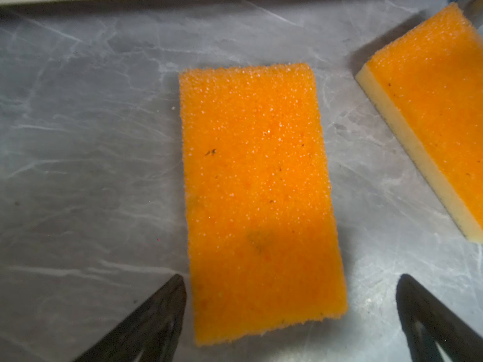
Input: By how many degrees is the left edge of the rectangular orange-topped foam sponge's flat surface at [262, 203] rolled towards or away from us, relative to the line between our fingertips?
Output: Towards us by 6°.
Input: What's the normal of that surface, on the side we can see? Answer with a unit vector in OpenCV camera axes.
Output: x=-0.12, y=-0.09, z=-0.99
